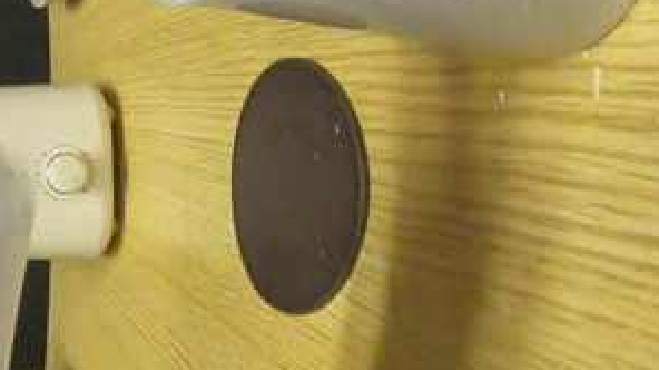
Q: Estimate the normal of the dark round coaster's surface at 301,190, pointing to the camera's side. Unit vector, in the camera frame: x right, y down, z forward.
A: [-0.81, 0.06, -0.58]
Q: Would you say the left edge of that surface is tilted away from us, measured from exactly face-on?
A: Yes.
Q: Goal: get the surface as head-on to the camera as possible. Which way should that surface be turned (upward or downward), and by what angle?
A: Turn it up by 6°.
